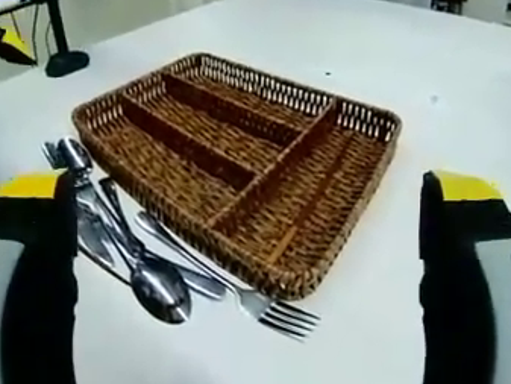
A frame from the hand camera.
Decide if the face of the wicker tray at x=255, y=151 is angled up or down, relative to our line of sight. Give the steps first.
Normal (right, down, forward): x=0.01, y=-0.65, z=-0.76
Result: Up.
